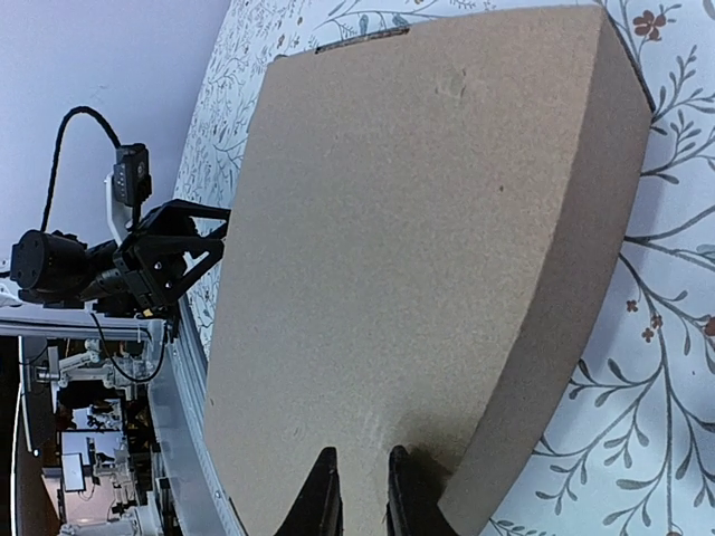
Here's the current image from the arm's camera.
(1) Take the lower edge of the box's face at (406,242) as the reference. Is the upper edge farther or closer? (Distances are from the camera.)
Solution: Farther.
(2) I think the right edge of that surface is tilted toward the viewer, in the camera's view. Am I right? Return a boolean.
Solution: True
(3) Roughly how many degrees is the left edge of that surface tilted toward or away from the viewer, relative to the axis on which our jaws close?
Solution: Away by 48 deg.
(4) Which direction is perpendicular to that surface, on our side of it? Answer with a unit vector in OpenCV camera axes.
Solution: (-0.75, -0.08, -0.65)
